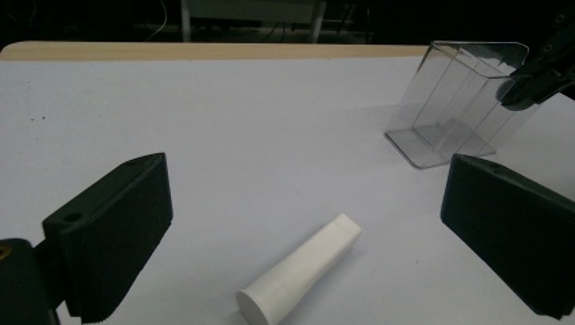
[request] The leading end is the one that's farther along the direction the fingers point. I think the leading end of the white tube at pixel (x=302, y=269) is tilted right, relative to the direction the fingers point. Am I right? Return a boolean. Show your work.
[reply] Ends: right (x=354, y=222); left (x=245, y=320)
Axis, left to right (right, down, forward): x=0.69, y=-0.37, z=0.62
Fingers: x=0.00, y=-0.30, z=0.95
Result: true
